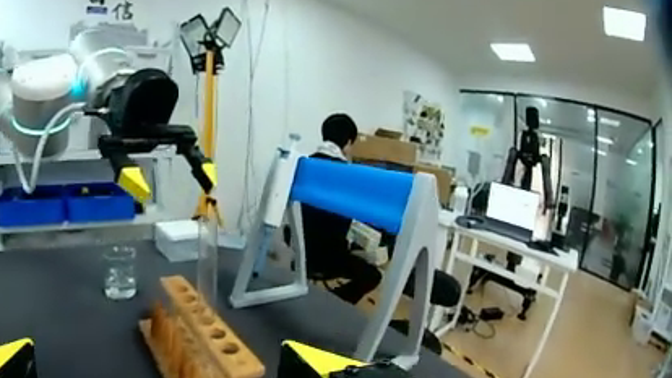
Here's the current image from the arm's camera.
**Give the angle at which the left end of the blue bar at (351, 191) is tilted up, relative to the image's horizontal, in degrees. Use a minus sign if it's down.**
12

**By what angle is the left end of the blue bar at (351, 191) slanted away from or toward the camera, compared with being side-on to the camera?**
Away from the camera by 43 deg

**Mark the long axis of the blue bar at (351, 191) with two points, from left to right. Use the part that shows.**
(292, 179) and (409, 204)

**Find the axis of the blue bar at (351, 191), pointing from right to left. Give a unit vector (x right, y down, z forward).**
(-0.71, -0.13, 0.69)

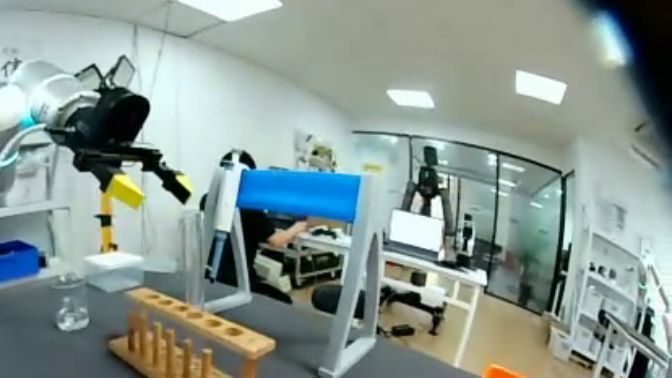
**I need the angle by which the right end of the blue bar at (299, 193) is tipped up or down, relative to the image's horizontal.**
Down by 6 deg

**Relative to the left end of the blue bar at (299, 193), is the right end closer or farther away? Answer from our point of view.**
Closer

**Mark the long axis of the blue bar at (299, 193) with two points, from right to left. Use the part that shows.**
(360, 202) and (237, 188)

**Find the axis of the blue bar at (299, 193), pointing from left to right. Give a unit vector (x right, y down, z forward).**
(0.89, 0.07, -0.44)

